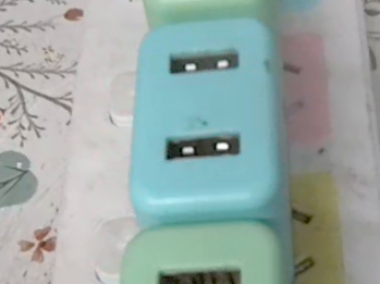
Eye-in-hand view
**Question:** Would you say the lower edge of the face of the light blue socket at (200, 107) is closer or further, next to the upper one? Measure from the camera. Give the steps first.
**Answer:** Normal (right, down, forward): (-0.16, -0.61, -0.78)
Result: Closer.

